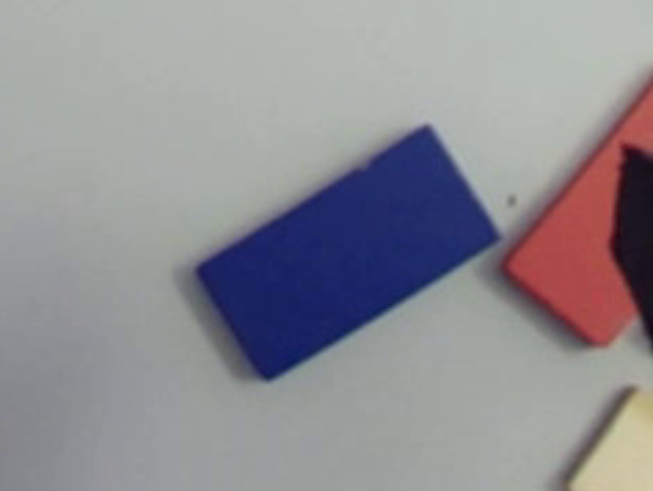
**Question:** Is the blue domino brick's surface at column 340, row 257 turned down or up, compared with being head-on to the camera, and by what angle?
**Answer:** Down by 5 degrees

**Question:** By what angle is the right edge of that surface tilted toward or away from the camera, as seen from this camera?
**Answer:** 0 degrees

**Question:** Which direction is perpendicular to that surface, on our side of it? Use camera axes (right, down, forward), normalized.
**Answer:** x=-0.02, y=0.07, z=-1.00

